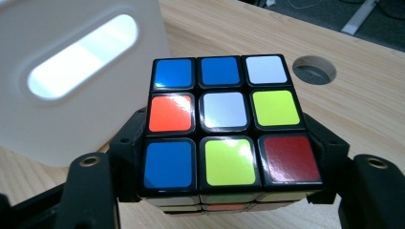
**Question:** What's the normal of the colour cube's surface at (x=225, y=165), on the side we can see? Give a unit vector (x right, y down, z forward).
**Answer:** x=-0.01, y=-0.52, z=-0.85

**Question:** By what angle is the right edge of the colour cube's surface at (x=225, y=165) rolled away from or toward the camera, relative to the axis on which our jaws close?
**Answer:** 1° toward

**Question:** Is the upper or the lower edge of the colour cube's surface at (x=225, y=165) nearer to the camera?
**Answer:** Lower

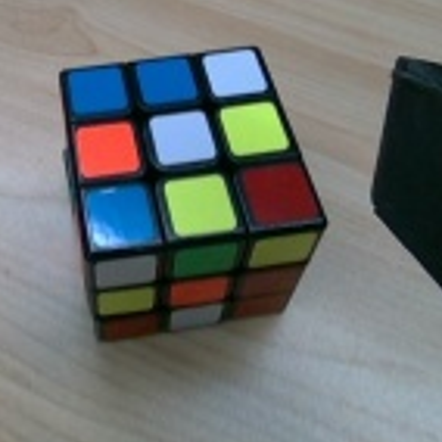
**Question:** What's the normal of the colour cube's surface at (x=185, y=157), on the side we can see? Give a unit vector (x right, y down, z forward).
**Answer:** x=0.11, y=-0.44, z=-0.89

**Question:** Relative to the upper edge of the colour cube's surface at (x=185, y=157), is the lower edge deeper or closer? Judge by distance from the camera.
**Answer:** Closer

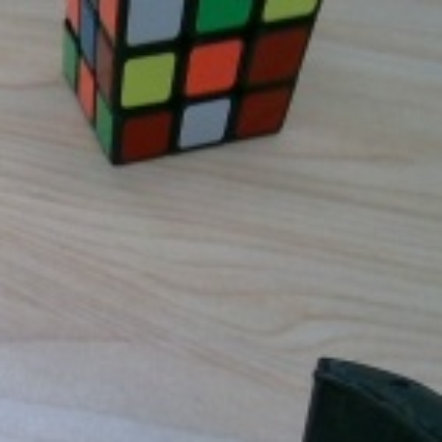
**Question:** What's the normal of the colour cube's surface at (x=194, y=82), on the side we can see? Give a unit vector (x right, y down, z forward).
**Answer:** x=0.37, y=0.68, z=-0.63

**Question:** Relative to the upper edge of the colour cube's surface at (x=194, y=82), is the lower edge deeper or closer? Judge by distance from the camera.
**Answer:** Deeper

